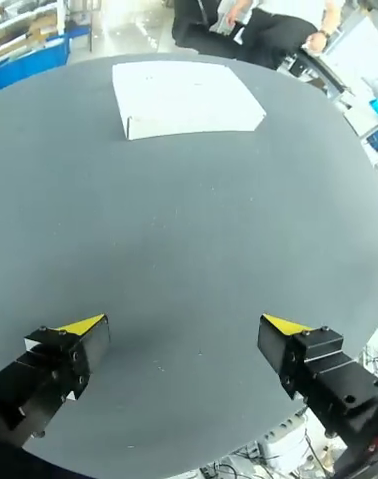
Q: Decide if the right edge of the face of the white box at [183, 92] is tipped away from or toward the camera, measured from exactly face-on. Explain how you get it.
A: Normal (right, down, forward): [0.24, -0.24, -0.94]
Result: Away from the camera
